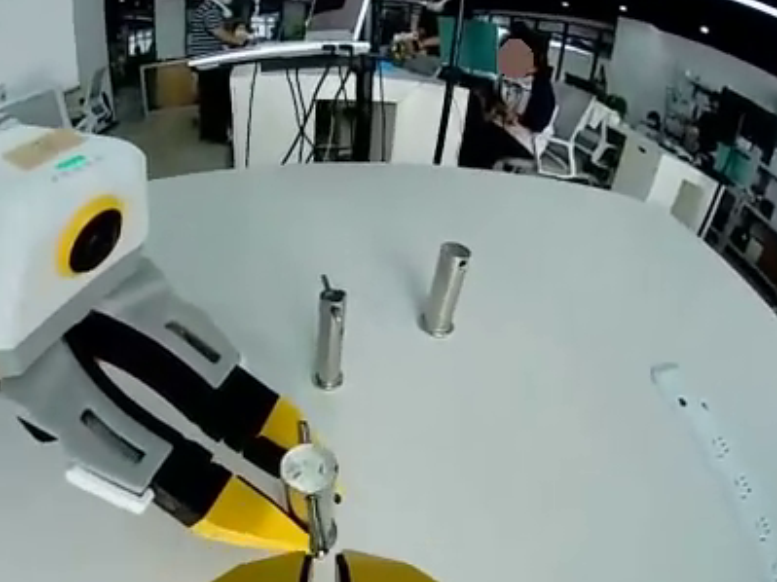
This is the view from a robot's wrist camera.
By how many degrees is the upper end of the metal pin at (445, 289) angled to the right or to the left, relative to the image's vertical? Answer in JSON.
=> {"direction": "right", "degrees": 16}
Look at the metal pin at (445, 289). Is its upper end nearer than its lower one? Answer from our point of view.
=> yes
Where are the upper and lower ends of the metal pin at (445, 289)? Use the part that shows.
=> (458, 243) and (432, 335)
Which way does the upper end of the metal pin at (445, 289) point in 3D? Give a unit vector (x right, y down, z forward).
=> [0.16, -0.81, -0.56]
